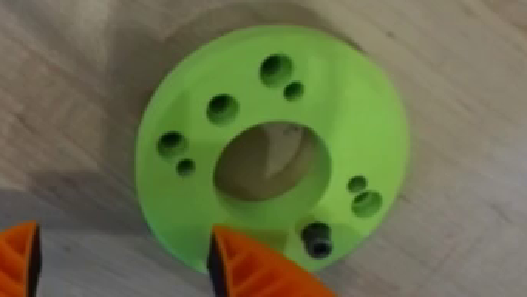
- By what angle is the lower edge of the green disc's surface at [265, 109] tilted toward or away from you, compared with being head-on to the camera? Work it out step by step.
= Normal (right, down, forward): (0.20, 0.39, -0.90)
Result: 19° away
